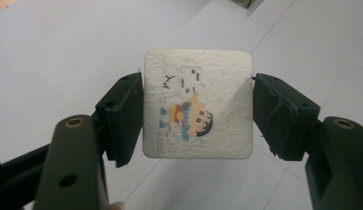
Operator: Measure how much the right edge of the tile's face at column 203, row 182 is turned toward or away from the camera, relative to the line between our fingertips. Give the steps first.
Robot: Normal (right, down, forward): [0.02, -0.38, -0.92]
Line between the fingertips: [1.00, 0.00, -0.02]
Result: Away by 2 degrees.
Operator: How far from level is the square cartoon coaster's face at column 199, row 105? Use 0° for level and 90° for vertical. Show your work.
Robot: Normal (right, down, forward): [0.03, -0.17, -0.98]
Up: [-0.02, -0.41, -0.91]
Result: 15 degrees.
